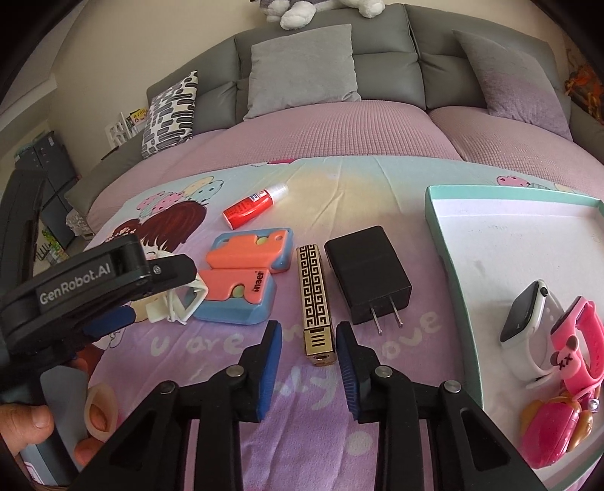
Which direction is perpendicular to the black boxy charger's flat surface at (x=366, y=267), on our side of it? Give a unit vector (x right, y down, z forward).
(-0.25, -0.63, -0.74)
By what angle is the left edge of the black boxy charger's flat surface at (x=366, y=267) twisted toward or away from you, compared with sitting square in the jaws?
away by 14 degrees
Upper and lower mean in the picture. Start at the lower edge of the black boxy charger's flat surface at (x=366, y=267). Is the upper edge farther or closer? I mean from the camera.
farther
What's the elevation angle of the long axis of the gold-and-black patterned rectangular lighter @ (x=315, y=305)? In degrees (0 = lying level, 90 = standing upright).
5 degrees
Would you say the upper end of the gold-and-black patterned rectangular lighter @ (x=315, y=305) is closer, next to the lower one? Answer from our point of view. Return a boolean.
false
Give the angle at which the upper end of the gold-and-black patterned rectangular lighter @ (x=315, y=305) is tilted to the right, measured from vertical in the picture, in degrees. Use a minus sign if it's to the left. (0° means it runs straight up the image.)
-6
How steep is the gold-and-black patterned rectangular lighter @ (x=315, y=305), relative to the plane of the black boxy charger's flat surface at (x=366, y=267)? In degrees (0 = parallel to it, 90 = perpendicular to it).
1 degree
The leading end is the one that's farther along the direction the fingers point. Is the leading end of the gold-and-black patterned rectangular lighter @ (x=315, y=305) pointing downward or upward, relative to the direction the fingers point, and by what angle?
up by 38 degrees
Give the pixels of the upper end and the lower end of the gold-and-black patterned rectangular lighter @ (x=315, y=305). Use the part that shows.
(x=308, y=244) and (x=321, y=366)
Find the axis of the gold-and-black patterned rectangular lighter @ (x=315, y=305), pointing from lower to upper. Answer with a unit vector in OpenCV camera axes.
(-0.07, -0.74, 0.67)
